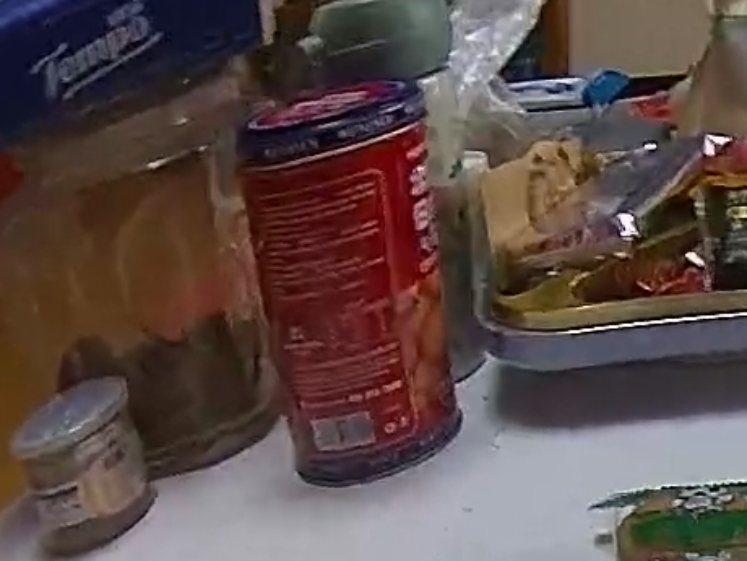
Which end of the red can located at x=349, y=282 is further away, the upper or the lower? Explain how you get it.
Ends: lower x=376, y=480; upper x=335, y=85
Axis, upper to lower (right, down, forward): (0.15, 0.94, 0.31)
Result: The lower end.
